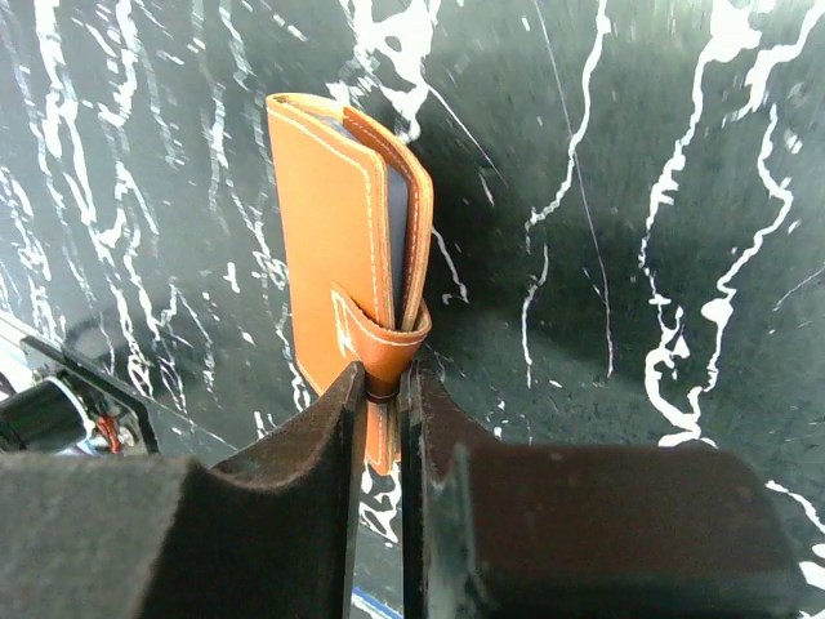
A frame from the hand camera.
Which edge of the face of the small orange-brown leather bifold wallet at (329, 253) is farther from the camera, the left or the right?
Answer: Left.
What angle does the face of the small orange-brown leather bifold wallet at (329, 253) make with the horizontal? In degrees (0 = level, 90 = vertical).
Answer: 21 degrees.
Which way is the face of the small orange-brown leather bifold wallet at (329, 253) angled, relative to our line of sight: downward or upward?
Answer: Down.
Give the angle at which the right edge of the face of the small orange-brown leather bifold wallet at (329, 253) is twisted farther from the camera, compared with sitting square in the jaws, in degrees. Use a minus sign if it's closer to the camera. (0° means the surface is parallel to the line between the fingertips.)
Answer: -55
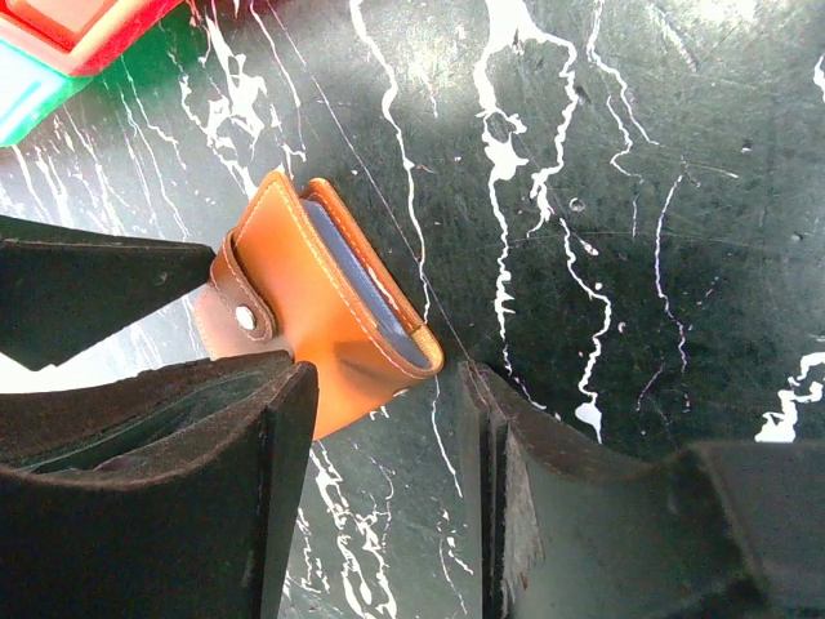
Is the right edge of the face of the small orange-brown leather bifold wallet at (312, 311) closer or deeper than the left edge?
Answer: Closer.
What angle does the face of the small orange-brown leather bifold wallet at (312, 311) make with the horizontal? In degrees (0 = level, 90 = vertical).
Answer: 2 degrees.
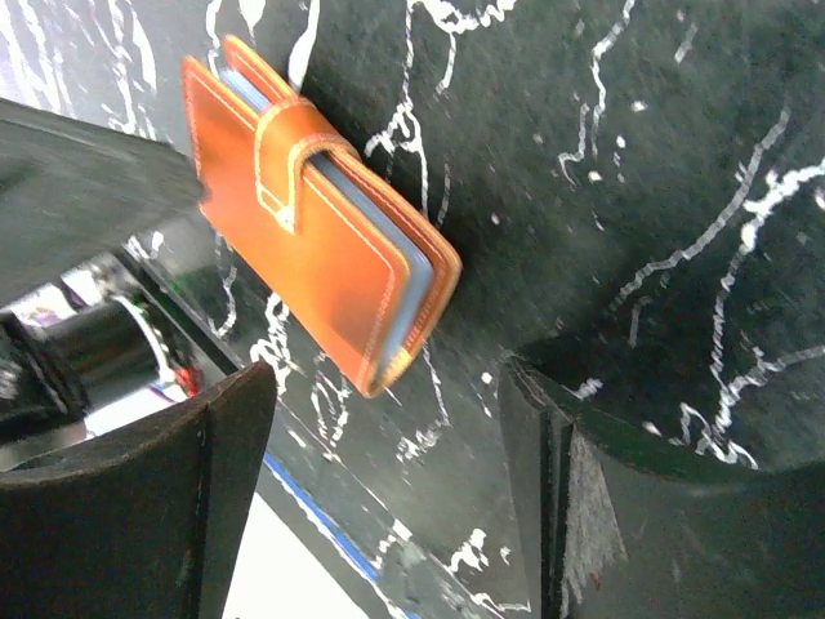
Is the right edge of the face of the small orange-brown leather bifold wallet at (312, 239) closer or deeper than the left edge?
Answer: Closer.
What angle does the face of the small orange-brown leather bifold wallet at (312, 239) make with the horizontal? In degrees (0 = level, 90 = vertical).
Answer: 6 degrees.
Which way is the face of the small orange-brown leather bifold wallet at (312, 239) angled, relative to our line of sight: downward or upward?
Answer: Down.
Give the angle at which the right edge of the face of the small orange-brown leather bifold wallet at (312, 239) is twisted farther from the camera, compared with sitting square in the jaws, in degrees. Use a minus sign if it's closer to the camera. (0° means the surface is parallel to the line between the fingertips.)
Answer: -45
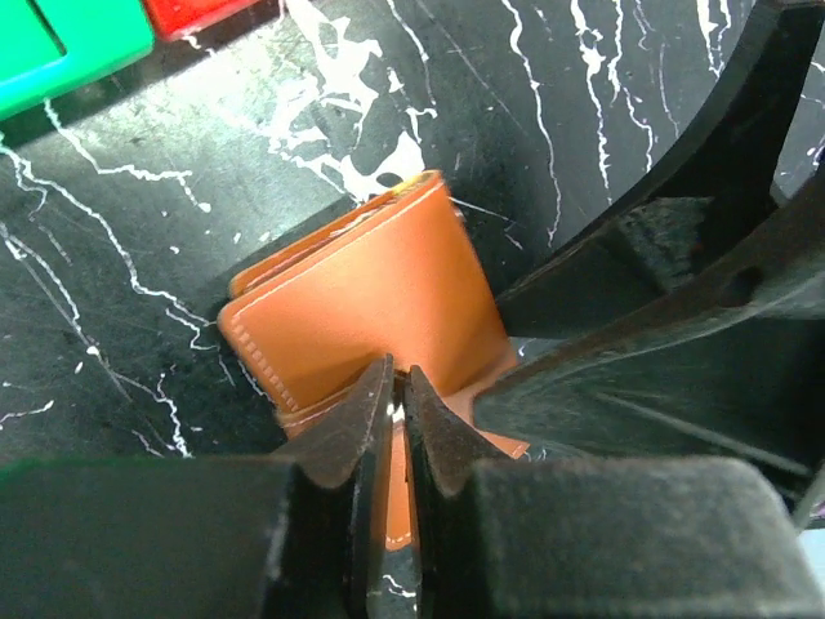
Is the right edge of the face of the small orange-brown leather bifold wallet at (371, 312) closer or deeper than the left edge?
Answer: Deeper.
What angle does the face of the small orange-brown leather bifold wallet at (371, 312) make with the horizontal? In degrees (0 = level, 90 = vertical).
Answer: 2 degrees.
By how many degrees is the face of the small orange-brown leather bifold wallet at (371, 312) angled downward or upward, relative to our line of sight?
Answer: Down by 13 degrees.
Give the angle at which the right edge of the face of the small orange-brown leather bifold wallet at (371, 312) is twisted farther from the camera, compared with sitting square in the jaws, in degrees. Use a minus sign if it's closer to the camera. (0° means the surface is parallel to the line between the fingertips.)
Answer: 27
